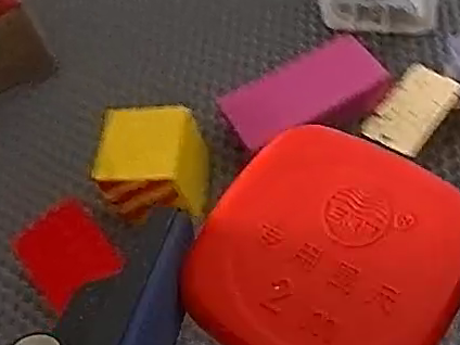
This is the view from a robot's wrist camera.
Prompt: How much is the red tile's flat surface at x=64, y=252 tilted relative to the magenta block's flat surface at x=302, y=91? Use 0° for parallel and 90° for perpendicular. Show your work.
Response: Normal (right, down, forward): [-0.24, -0.54, -0.81]
Other normal: [-0.23, -0.54, -0.81]
Result: 1°

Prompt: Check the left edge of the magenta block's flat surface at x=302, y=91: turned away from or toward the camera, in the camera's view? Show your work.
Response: Normal (right, down, forward): [-0.23, -0.54, -0.81]
Result: away from the camera

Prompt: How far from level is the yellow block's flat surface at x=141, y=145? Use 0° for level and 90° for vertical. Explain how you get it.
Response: Normal (right, down, forward): [-0.23, -0.52, -0.83]
Up: [-0.24, -0.55, -0.80]
Result: 3°

